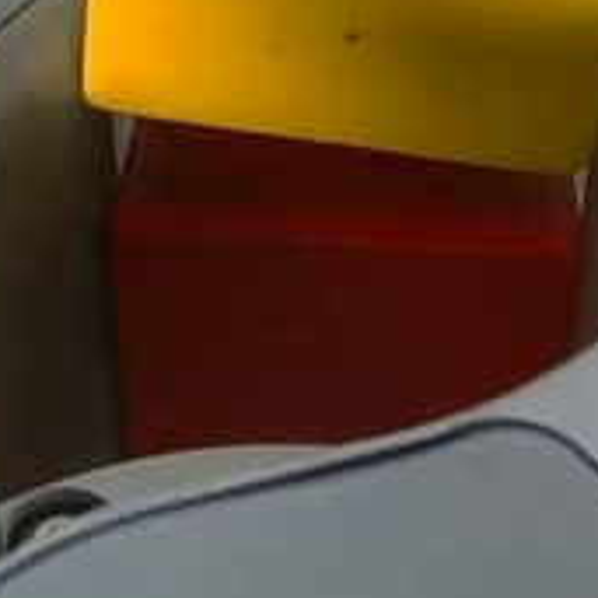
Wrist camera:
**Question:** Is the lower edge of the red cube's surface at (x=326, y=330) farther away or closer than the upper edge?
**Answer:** Farther away.

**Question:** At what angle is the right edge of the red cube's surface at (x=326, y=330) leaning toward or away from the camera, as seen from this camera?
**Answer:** Away by 1°.

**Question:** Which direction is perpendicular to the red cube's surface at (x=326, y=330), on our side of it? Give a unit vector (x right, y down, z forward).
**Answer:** x=0.00, y=0.66, z=-0.75

